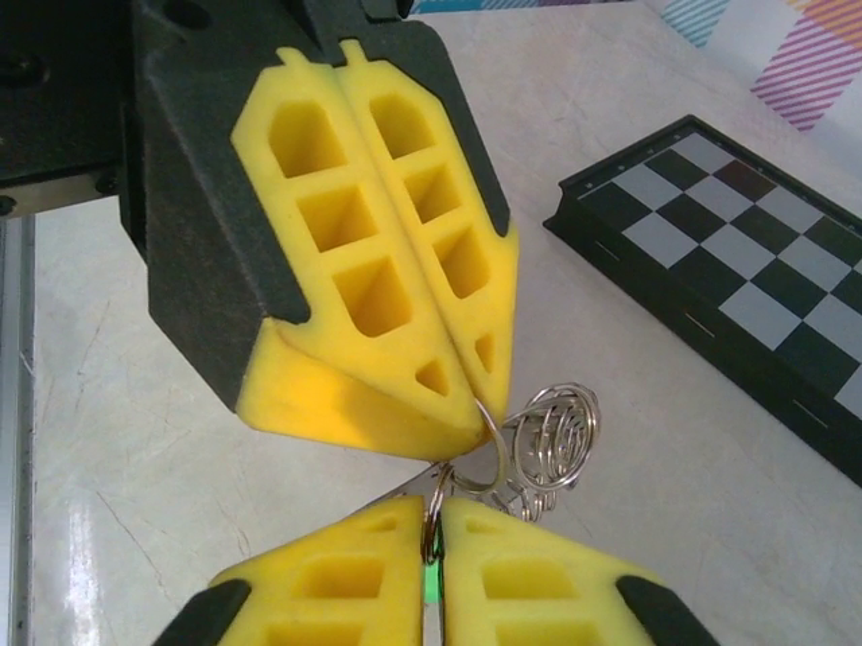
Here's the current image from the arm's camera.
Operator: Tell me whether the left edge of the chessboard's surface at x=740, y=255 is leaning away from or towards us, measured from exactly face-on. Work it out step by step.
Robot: Normal (right, down, forward): x=0.12, y=-0.58, z=-0.81
Result: towards us
